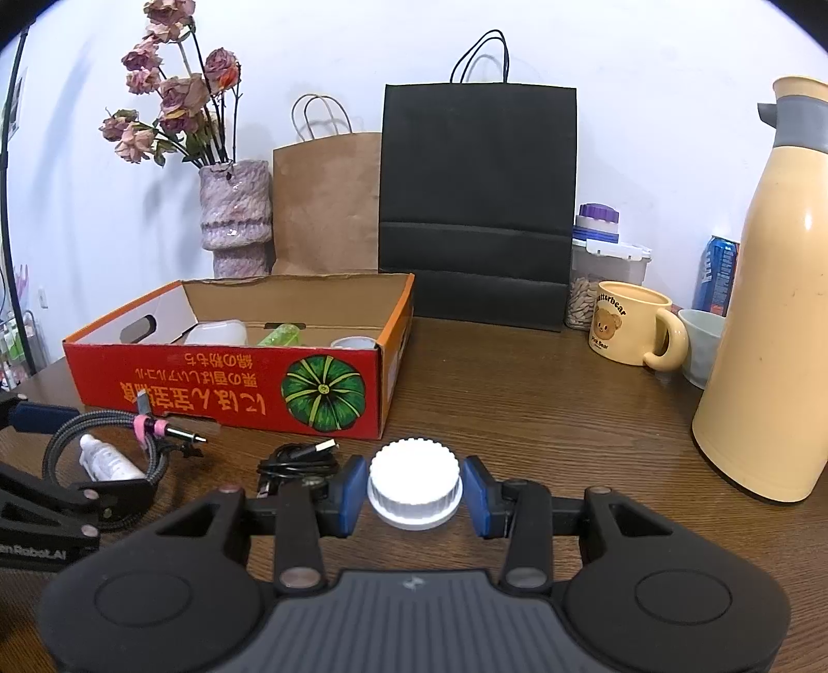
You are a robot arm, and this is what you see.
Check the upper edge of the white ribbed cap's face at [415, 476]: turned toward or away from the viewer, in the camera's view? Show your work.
Normal (right, down, forward): (-0.02, -0.86, -0.51)
Result: Away from the viewer
